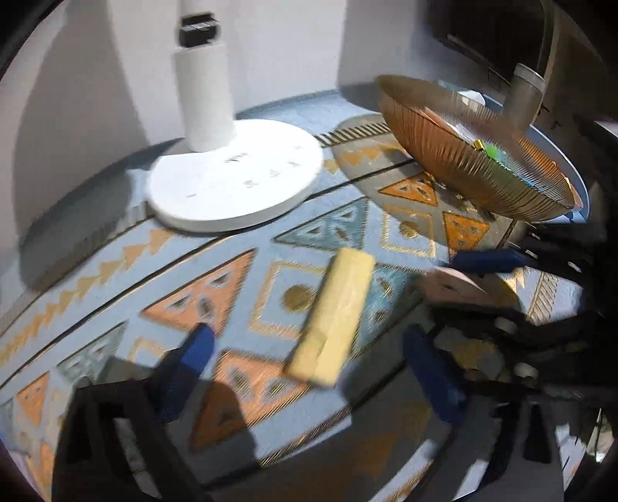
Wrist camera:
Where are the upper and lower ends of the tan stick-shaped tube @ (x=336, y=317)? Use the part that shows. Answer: (x=357, y=250) and (x=311, y=384)
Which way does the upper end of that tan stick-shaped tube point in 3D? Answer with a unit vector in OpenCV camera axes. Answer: [0.34, -0.74, 0.58]
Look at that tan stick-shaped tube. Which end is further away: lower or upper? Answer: The upper end
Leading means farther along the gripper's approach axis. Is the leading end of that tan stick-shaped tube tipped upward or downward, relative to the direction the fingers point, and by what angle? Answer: 39 degrees upward
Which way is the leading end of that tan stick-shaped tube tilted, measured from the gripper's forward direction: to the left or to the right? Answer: To the right
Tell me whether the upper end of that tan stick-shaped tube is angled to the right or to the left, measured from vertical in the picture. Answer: To the right
